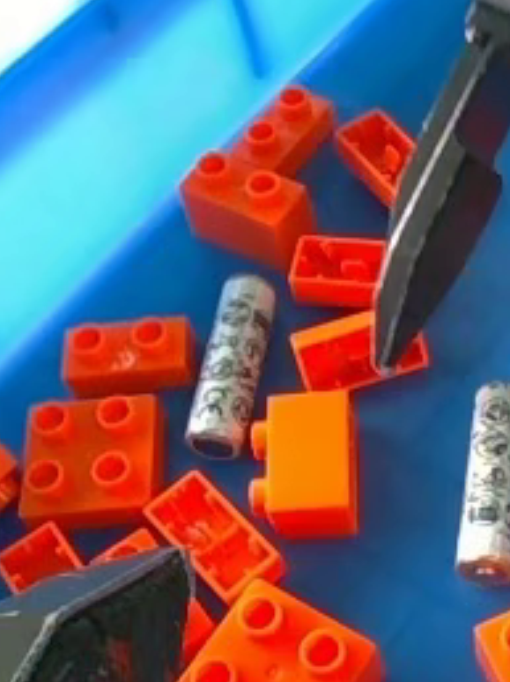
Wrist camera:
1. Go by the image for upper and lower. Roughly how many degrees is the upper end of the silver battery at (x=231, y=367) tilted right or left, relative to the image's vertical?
13° right
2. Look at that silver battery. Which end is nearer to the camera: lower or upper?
Lower
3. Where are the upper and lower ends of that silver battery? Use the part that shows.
(x=253, y=276) and (x=210, y=457)
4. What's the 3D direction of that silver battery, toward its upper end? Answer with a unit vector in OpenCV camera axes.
x=0.19, y=-0.79, z=0.58
